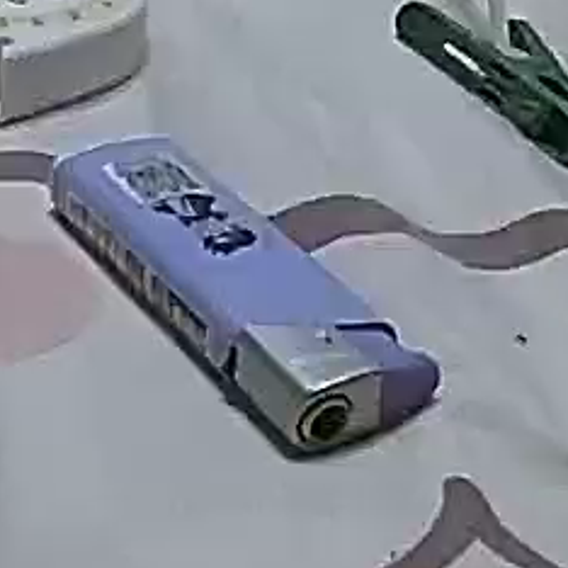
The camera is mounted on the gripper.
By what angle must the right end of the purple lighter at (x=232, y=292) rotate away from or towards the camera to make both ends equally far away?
turn it away from the camera by 43 deg
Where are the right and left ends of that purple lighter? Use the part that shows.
(x=394, y=441) and (x=66, y=148)
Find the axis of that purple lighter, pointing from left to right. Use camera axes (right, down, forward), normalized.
[0.56, 0.50, -0.66]
